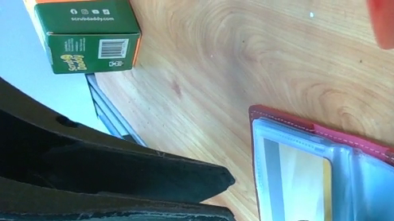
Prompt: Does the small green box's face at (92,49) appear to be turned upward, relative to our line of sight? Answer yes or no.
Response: no

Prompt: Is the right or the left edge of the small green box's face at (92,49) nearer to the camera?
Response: left

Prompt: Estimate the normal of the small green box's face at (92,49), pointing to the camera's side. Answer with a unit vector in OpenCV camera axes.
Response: [0.27, 0.91, -0.30]

